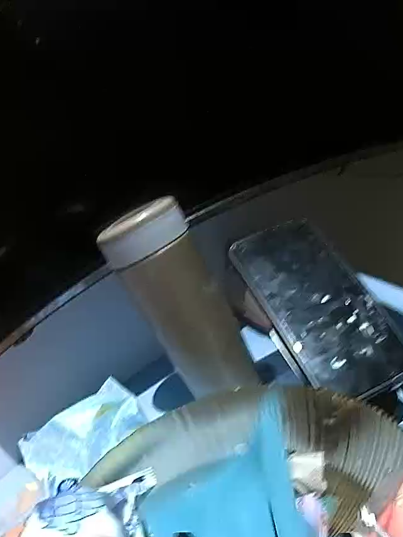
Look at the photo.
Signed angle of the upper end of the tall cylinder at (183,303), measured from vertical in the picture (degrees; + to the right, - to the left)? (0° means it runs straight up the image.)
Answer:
-28
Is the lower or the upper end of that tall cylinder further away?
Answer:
lower
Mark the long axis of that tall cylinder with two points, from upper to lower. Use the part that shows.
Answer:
(134,209) and (232,397)
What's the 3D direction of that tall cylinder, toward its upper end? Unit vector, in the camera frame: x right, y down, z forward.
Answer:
[-0.40, -0.86, -0.32]
